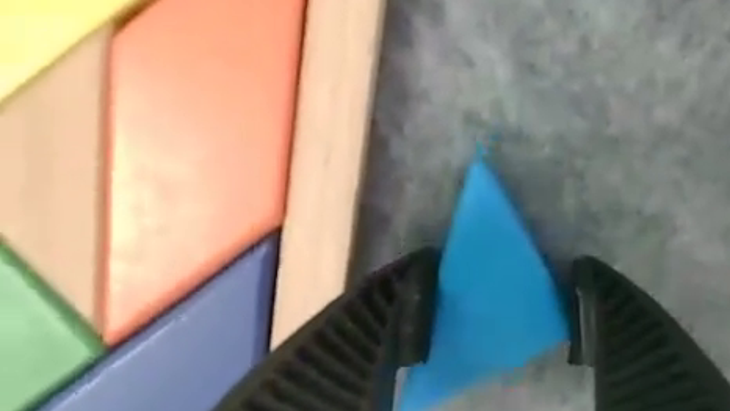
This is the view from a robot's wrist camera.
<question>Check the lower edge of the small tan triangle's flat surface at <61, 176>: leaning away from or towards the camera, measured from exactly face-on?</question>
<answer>away</answer>
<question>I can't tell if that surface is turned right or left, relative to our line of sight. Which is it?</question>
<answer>left</answer>
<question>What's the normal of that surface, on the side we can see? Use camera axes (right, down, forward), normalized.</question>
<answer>[-0.09, 0.32, -0.94]</answer>
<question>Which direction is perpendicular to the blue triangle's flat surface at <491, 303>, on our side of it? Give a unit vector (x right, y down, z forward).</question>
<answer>[-0.27, 0.21, -0.94]</answer>
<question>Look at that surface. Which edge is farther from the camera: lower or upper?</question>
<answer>lower</answer>
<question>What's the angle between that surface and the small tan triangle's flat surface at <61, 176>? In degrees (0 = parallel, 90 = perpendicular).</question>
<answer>12 degrees</answer>
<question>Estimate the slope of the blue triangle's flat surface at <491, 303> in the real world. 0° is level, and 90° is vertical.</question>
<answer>9 degrees</answer>
